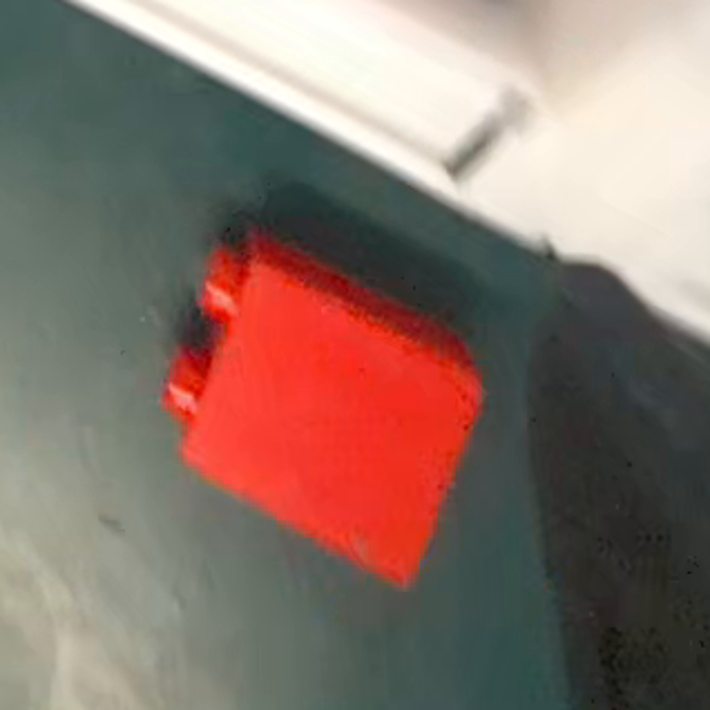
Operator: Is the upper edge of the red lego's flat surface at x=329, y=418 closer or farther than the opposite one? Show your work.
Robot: Normal (right, down, forward): x=0.12, y=0.36, z=-0.92
Result: Closer.
